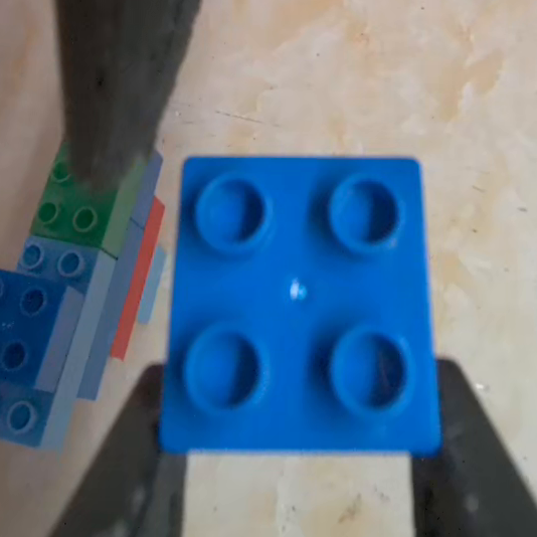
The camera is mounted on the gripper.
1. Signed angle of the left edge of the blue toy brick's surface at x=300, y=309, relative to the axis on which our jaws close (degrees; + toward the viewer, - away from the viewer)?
-1
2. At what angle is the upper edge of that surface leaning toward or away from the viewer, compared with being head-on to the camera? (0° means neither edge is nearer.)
away from the viewer by 1 deg
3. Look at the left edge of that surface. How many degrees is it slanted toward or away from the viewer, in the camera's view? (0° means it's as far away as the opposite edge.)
0 deg
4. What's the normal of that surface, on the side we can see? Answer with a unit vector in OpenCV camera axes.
x=-0.05, y=-0.06, z=-1.00
